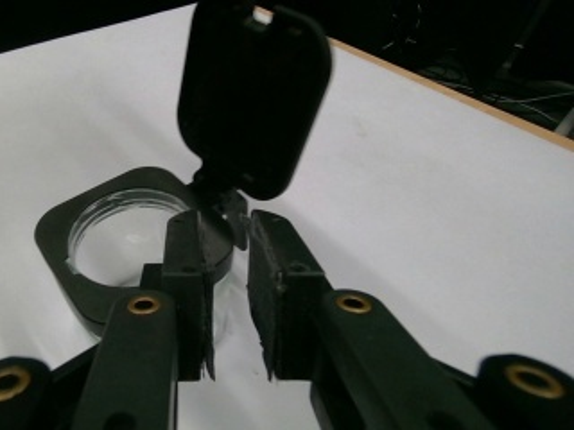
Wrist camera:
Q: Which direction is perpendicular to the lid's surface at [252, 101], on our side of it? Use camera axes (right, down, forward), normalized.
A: (-0.52, 0.35, -0.78)
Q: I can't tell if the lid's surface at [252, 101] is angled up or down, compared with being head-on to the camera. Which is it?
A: down
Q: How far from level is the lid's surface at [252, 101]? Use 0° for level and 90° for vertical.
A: 76°
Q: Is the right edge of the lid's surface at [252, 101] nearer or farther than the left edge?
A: nearer
